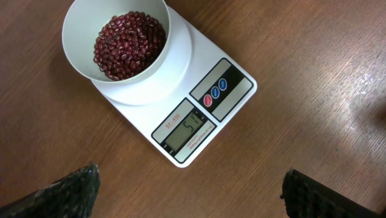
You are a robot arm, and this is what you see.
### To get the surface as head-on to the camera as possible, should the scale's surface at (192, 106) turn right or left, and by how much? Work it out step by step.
Normal (right, down, forward): (0.00, -0.07, -1.00)
Result: 0 degrees

